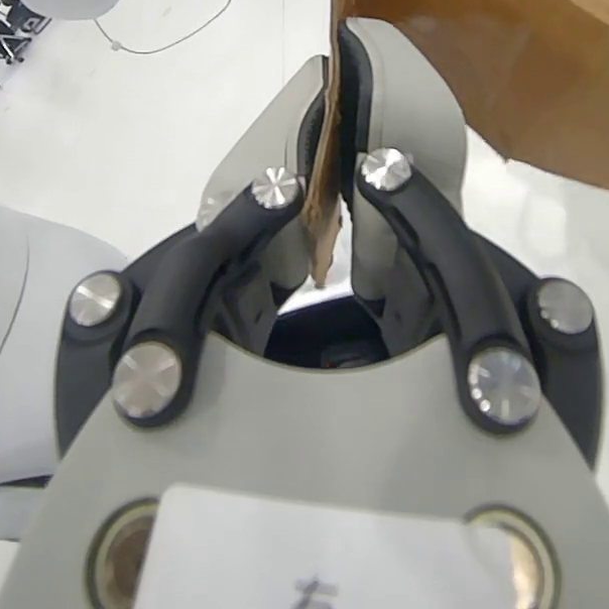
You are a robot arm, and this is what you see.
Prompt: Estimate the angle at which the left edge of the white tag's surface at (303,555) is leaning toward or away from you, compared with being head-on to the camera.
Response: Away from me by 3°

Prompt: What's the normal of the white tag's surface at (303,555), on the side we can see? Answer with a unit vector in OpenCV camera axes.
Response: (-0.05, -0.44, -0.90)

